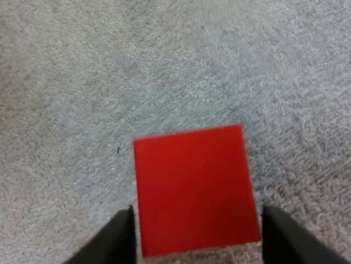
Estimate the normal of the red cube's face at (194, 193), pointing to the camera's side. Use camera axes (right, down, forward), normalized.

x=-0.06, y=-0.25, z=-0.97

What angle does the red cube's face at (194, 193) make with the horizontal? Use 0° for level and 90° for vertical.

3°

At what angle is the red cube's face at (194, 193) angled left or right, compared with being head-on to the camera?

0°

